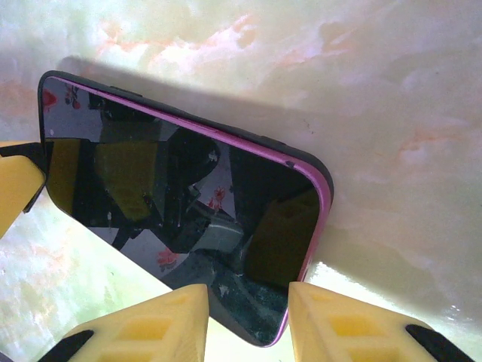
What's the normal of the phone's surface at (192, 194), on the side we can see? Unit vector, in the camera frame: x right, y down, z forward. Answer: x=-0.50, y=0.26, z=-0.83
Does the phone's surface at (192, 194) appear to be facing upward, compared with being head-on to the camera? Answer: Nope
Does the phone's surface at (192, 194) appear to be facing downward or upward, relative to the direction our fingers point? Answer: Up
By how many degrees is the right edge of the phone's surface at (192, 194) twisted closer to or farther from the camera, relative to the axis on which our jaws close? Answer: 29 degrees closer
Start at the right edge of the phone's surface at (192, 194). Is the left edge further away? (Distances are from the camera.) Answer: Yep
